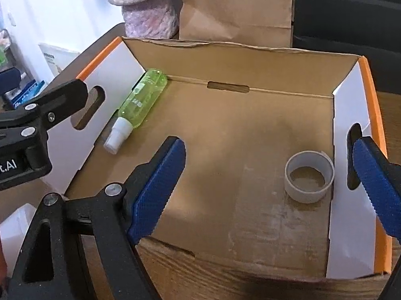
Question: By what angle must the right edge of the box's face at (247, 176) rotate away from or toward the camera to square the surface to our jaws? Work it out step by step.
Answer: Normal (right, down, forward): x=-0.21, y=-0.55, z=-0.81
Line between the fingertips: x=0.96, y=0.05, z=-0.27
Result: Turn it away from the camera by 1°.

